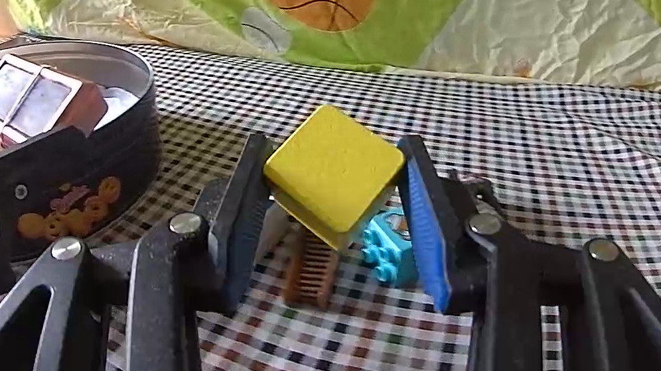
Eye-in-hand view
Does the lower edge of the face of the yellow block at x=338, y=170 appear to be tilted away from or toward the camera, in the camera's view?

Toward

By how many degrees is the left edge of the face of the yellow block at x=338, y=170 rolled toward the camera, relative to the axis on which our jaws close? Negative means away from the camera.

-1

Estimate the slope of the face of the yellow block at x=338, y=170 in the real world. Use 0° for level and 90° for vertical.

33°

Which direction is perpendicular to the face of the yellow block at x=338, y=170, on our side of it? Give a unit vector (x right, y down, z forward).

(-0.02, -0.33, -0.94)

